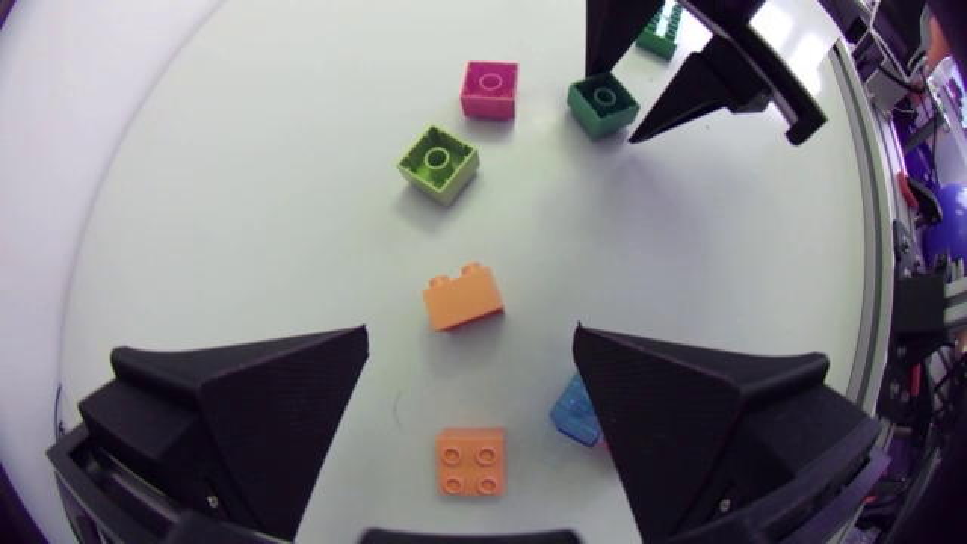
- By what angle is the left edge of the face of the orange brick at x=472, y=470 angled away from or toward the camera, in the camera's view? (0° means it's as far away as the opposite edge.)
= 4 deg away
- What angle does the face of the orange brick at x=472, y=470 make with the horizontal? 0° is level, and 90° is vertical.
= 3 deg
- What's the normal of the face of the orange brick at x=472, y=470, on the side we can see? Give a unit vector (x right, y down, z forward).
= (-0.04, -0.22, -0.97)
